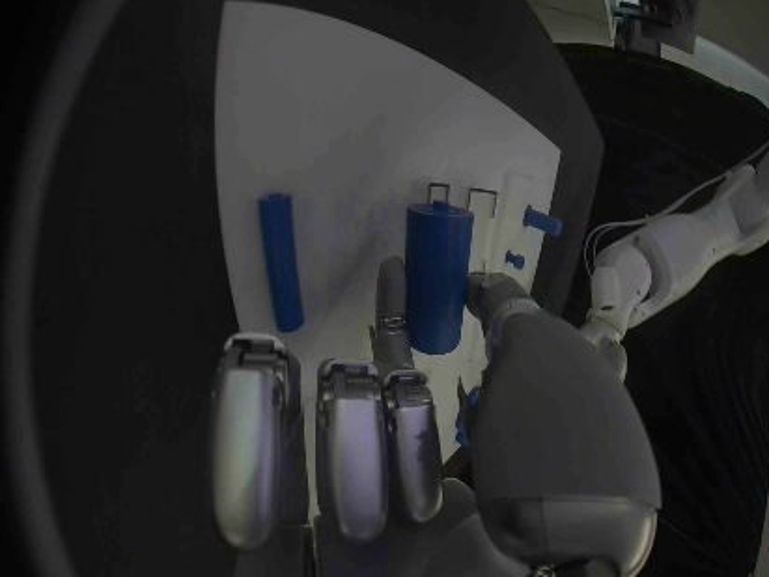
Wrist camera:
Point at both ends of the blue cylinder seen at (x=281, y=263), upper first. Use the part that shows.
(x=274, y=194) and (x=291, y=330)

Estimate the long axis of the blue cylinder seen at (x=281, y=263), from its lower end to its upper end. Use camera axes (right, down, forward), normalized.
x=0.00, y=-0.92, z=-0.40

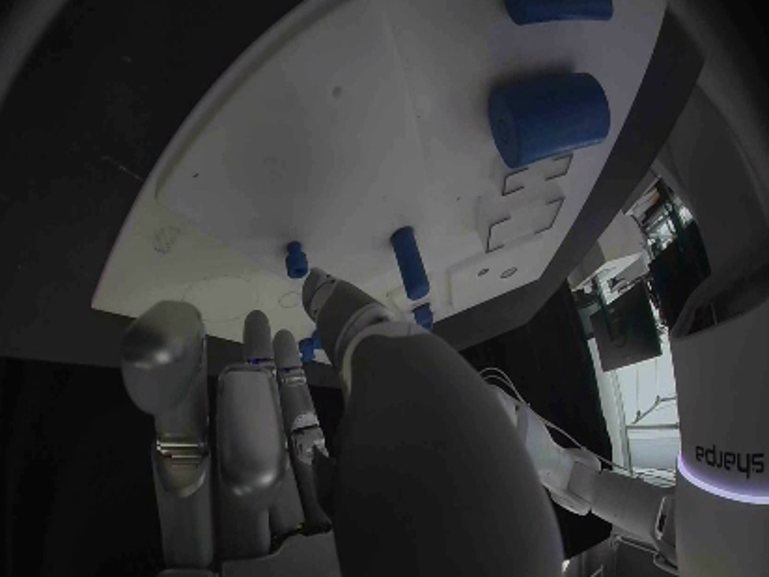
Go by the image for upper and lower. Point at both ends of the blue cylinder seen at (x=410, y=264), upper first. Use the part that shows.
(x=399, y=229) and (x=420, y=298)

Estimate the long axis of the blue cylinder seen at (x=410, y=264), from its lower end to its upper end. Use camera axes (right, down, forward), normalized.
x=-0.29, y=-0.88, z=0.38

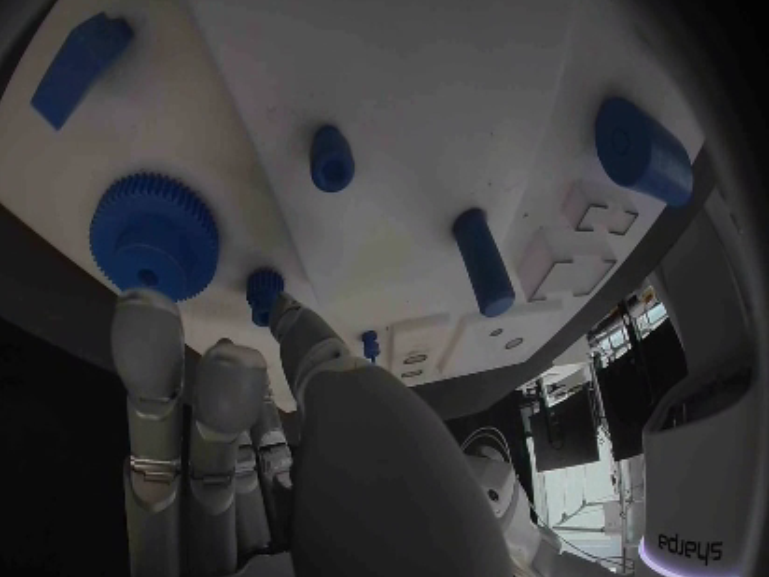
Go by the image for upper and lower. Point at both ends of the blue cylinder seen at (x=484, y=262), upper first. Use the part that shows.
(x=462, y=214) and (x=502, y=312)

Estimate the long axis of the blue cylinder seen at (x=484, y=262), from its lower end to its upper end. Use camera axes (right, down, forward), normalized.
x=-0.25, y=-0.81, z=0.53

